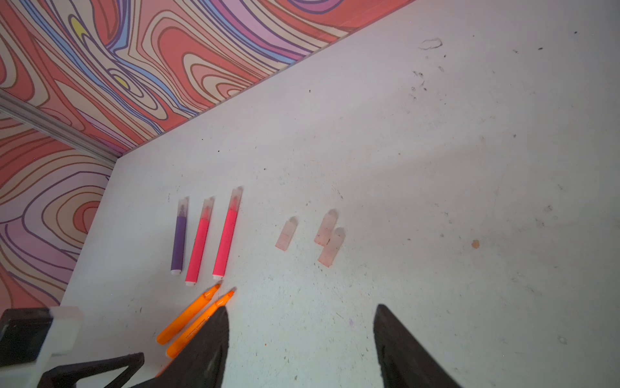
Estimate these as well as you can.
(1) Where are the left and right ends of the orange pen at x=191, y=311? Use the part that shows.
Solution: x=158, y=343 and x=220, y=284
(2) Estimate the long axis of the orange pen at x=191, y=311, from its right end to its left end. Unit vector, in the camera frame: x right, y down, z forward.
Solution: x=-0.75, y=0.67, z=0.02
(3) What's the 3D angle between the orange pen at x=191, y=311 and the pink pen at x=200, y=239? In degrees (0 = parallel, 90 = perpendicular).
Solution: 53 deg
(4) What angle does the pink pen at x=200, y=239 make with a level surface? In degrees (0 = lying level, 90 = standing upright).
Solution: 1 deg
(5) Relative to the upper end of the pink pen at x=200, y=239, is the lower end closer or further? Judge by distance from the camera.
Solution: closer
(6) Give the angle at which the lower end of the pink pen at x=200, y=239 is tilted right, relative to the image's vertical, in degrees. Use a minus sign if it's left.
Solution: -13
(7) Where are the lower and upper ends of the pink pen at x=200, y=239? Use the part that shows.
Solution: x=189, y=286 and x=210, y=196
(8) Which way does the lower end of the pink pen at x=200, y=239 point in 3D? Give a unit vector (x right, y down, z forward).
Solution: x=-0.01, y=0.89, z=-0.45
